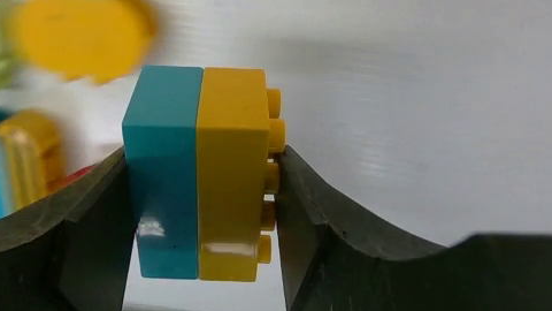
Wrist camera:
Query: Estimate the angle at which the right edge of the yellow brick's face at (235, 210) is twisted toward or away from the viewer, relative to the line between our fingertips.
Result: 0 degrees
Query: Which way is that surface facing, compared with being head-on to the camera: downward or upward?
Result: down
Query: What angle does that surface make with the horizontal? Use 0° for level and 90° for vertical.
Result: 16 degrees
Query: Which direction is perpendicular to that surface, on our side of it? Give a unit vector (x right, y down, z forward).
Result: [0.09, 0.62, -0.78]
